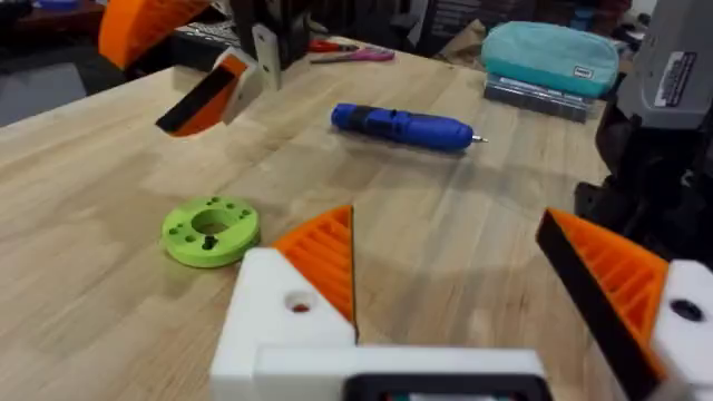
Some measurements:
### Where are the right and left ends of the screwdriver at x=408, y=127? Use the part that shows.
x=487, y=142 and x=331, y=113

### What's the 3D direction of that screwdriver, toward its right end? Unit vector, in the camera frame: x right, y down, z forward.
x=0.96, y=0.21, z=-0.17

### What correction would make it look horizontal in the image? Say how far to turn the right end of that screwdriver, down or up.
Turn it 10 degrees up

